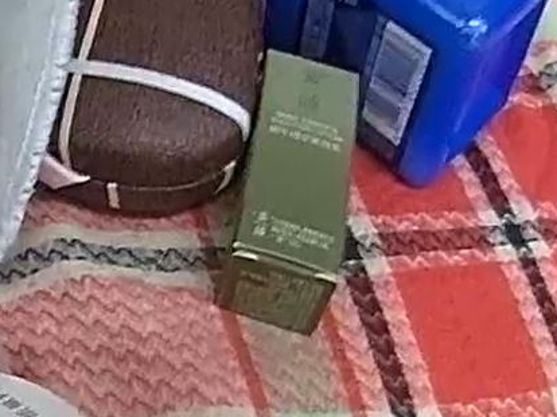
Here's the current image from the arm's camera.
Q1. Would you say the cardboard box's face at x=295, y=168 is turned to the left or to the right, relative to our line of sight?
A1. to the right

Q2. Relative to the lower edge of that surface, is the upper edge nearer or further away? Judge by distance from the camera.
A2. further away

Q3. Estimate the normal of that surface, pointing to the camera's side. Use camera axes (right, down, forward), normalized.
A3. (0.28, -0.58, -0.77)

